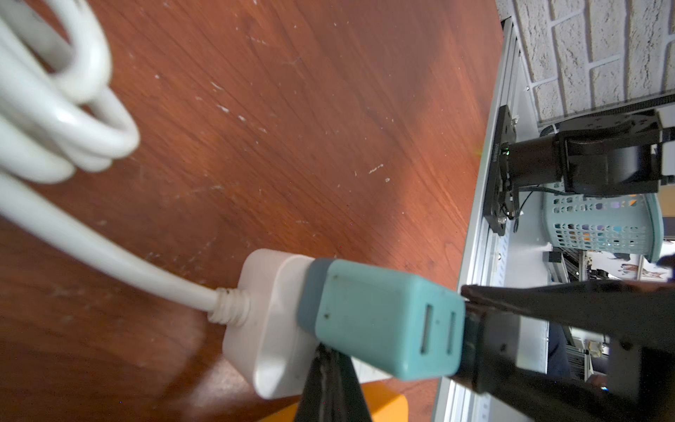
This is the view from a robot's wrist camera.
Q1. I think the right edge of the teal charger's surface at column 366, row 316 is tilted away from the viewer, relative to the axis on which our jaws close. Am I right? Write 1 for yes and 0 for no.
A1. 0

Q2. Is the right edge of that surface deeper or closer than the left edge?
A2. closer

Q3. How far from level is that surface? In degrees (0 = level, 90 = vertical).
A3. 78 deg

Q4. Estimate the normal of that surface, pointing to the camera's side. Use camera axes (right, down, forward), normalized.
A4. (-0.53, -0.39, -0.75)

